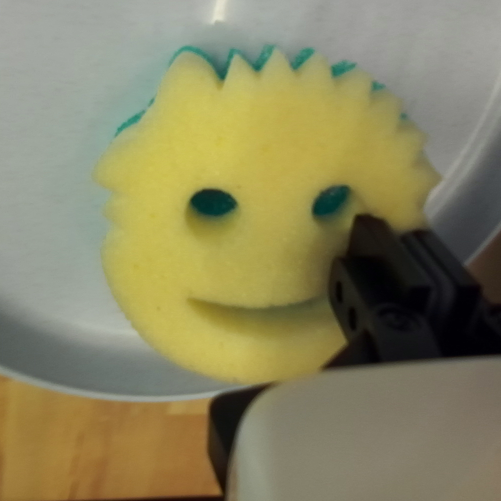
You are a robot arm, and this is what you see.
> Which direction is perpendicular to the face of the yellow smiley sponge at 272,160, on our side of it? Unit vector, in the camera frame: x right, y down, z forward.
[0.20, 0.36, -0.91]
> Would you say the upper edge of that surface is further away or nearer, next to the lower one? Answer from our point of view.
Nearer
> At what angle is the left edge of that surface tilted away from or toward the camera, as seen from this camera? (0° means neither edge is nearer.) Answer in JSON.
{"direction": "toward", "degrees": 14}
